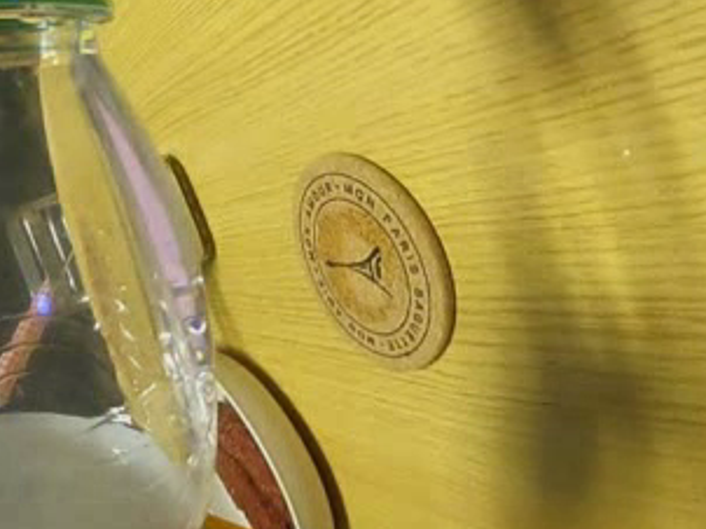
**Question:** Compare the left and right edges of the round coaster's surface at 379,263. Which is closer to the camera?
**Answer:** right

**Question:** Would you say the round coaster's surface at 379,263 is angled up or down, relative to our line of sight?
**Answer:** down

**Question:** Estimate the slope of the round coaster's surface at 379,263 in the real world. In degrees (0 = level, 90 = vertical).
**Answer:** 4°

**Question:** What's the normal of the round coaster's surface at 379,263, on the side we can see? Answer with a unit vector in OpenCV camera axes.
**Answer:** [-0.82, 0.37, -0.44]

